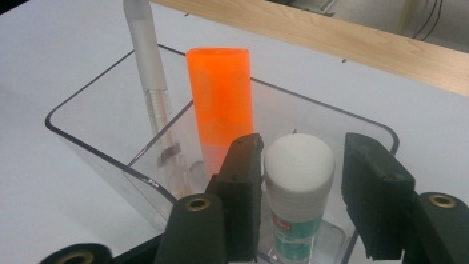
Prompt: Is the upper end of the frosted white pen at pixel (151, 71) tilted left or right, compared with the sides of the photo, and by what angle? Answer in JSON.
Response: {"direction": "left", "degrees": 13}

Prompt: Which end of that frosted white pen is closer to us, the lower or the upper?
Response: The upper end

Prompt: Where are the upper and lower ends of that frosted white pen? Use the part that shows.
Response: (135, 0) and (164, 132)

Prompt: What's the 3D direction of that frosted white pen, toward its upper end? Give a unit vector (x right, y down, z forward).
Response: (-0.09, -0.93, -0.36)

